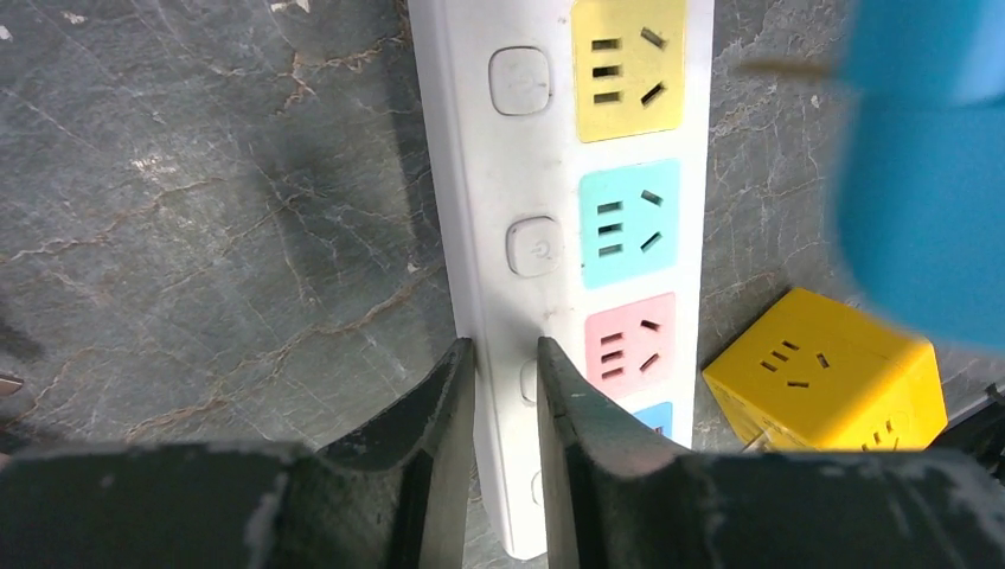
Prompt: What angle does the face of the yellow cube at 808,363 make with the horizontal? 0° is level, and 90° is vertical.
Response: 89°.

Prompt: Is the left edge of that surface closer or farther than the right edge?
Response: Farther.

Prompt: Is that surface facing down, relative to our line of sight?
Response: No.

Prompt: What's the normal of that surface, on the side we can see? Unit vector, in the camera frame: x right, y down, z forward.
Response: (-0.55, -0.67, -0.49)

